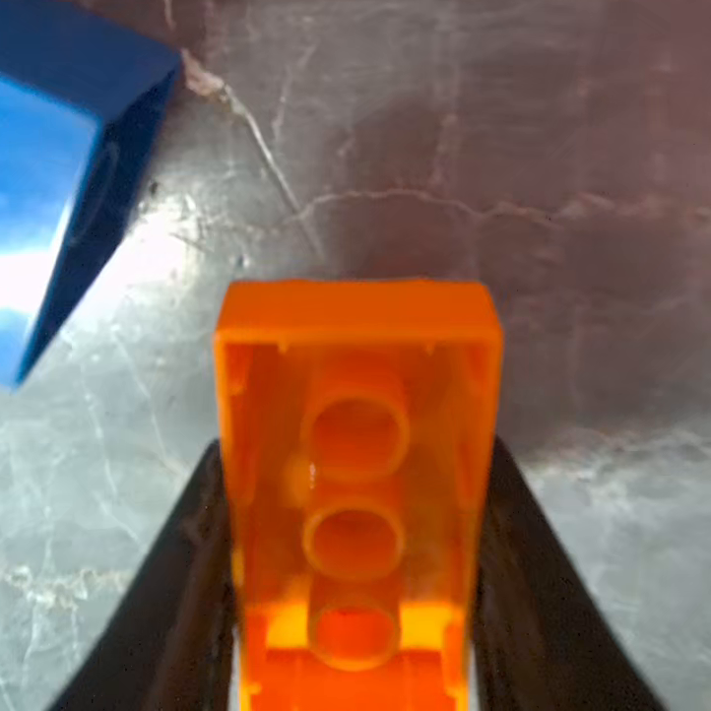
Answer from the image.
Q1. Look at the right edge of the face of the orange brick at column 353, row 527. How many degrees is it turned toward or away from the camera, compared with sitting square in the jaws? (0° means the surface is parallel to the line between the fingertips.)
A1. 2 degrees toward the camera

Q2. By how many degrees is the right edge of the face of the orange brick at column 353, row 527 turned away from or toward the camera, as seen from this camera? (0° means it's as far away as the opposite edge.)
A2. 2 degrees toward the camera

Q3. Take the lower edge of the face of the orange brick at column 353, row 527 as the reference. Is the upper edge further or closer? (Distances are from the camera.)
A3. Closer

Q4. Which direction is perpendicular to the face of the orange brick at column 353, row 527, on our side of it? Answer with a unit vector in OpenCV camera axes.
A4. x=-0.01, y=0.54, z=-0.84

